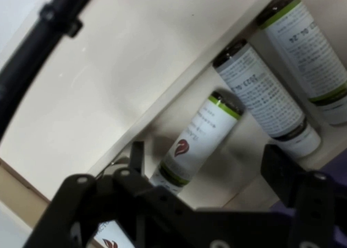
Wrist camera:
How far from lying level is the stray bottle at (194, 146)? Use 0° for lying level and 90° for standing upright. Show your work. Ends: upper (230, 101); lower (159, 190)
Axis, lower to upper (right, down, forward): [0.60, -0.79, -0.14]
Up: [-0.04, 0.23, -0.97]
Result: 4°
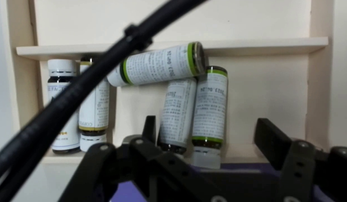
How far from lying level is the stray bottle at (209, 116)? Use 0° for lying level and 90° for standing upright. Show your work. Ends: upper (214, 65); lower (204, 167)
Axis, lower to upper (right, down, forward): [0.11, -0.99, 0.10]
Up: [-0.02, 0.11, -0.99]
Result: 12°
